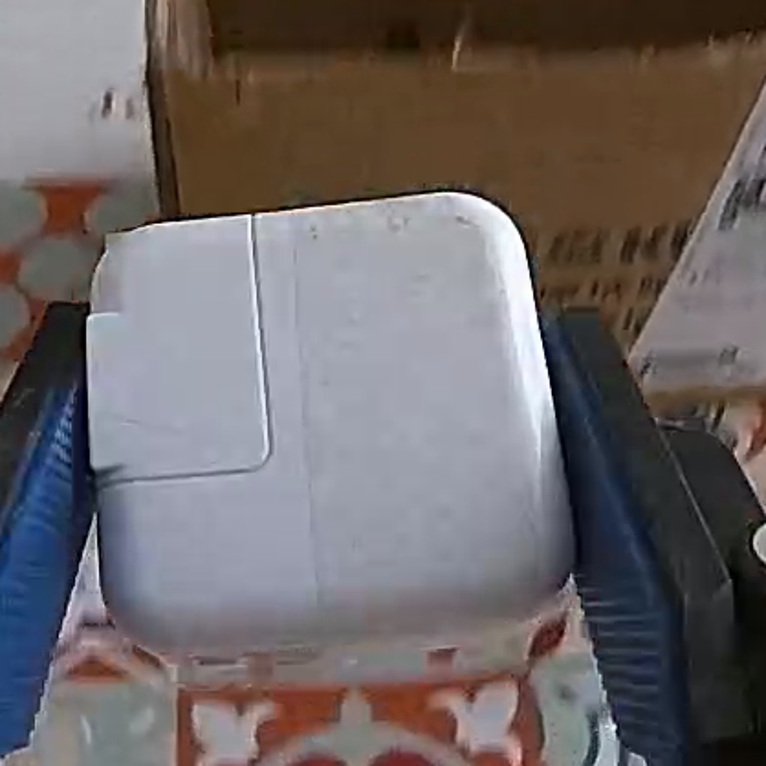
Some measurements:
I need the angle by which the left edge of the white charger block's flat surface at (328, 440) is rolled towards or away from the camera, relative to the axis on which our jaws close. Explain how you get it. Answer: Normal (right, down, forward): [-0.01, -0.27, -0.96]
Line between the fingertips: [1.00, -0.01, 0.07]
Result: 4° away
